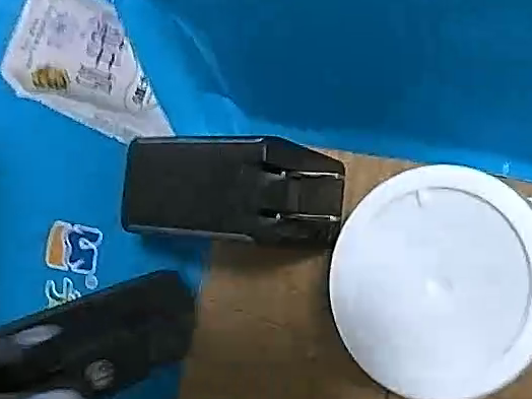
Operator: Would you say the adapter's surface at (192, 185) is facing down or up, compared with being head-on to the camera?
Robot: up
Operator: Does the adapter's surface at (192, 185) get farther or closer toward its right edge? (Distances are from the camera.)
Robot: closer
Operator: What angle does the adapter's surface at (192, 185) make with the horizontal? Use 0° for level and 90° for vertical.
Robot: 5 deg
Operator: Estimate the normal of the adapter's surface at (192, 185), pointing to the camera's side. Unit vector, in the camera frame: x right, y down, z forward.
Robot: x=-0.49, y=-0.09, z=-0.87
